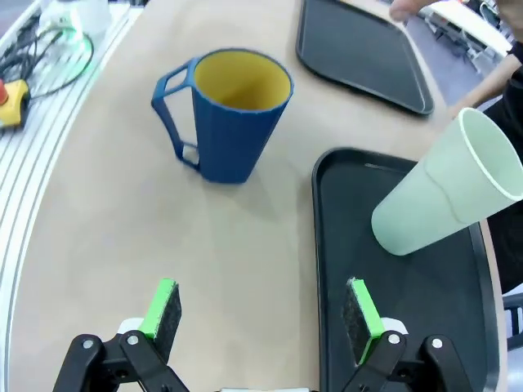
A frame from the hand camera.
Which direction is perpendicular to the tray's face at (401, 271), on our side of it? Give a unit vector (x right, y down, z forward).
(0.22, -0.46, -0.86)
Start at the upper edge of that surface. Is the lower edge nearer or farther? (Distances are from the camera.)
nearer
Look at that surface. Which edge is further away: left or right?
the right edge
